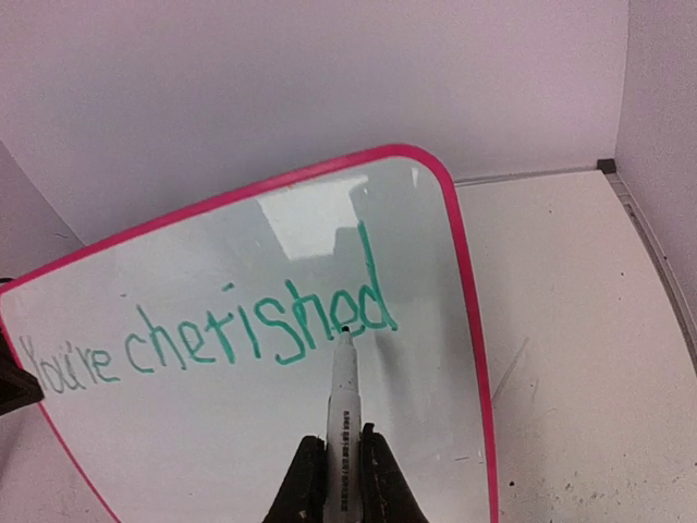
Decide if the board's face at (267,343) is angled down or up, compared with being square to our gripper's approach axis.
Up
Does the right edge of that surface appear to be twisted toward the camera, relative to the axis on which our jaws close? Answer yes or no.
Yes
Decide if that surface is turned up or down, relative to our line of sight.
Down
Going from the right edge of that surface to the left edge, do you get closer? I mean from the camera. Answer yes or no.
No
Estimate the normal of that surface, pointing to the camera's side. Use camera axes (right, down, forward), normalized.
[-0.14, 0.24, -0.96]
